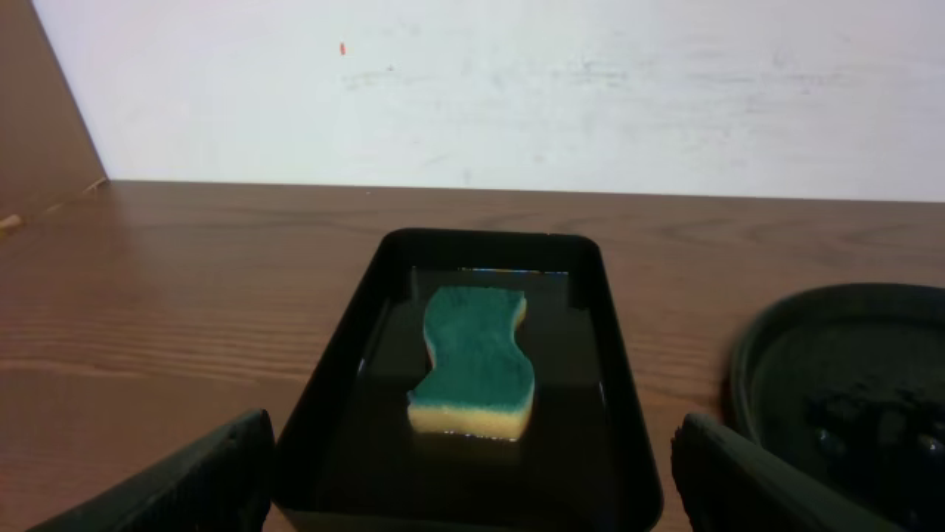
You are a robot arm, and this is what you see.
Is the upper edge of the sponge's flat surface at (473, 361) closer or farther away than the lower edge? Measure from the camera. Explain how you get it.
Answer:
Normal (right, down, forward): (0.00, -0.83, -0.55)
Result: Farther away.
